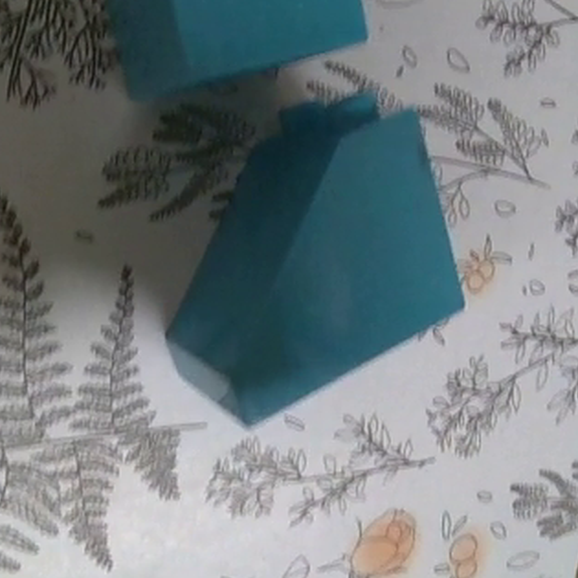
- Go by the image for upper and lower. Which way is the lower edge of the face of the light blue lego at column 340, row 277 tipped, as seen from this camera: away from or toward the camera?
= away
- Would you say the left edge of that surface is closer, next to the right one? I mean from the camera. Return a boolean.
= true
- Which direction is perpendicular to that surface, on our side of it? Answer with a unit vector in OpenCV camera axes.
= [0.46, 0.15, -0.87]
